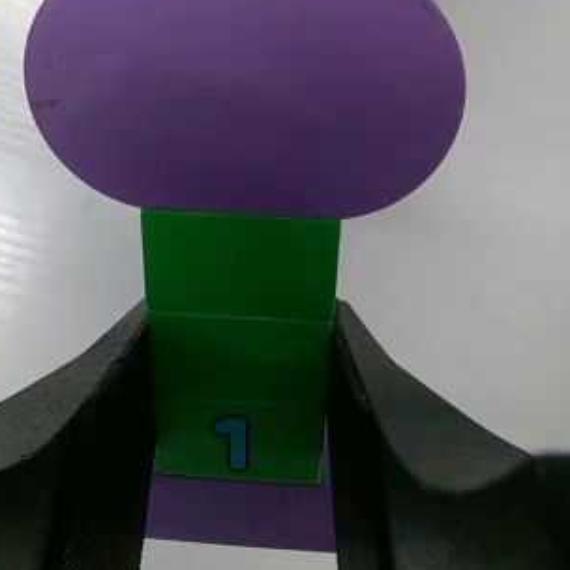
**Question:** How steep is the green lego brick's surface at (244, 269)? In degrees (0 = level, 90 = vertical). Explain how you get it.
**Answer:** Normal (right, down, forward): x=-0.04, y=0.58, z=-0.82
Up: x=0.22, y=0.28, z=-0.93
Result: 24 deg

